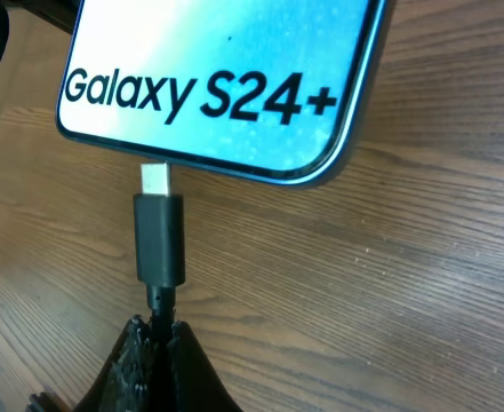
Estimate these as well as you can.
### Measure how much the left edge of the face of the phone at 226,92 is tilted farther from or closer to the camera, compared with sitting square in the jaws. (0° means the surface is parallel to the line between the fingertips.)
36 degrees farther

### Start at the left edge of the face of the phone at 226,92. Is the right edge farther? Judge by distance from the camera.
no

